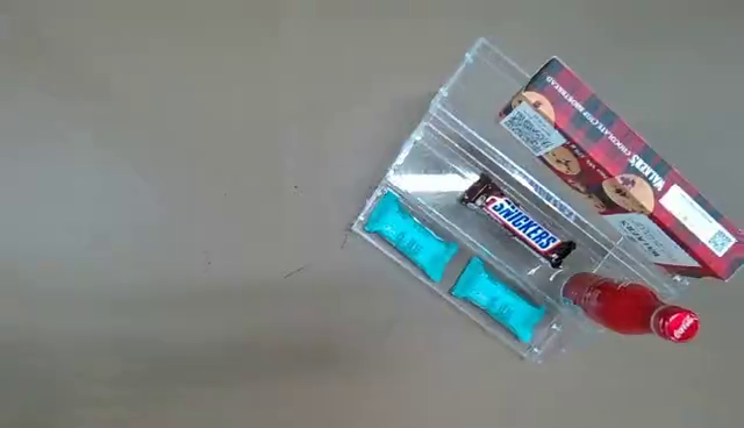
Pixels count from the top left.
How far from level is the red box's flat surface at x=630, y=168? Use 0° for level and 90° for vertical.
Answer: 1°
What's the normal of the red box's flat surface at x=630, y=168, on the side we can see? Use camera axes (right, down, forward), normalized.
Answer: [-0.01, -0.04, -1.00]
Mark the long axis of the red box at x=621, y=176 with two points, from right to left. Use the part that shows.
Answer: x=726, y=279 and x=527, y=83
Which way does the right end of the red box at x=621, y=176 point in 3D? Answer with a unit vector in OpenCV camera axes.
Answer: [0.74, 0.67, -0.03]
